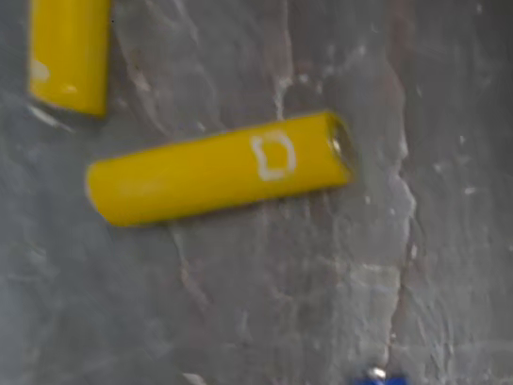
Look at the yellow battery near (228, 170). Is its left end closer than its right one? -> no
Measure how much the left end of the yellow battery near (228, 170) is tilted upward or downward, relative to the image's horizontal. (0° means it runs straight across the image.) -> 14 degrees downward
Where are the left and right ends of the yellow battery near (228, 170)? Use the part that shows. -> (92, 203) and (349, 141)
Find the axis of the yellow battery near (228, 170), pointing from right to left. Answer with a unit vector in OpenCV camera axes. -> [-0.83, 0.24, 0.50]
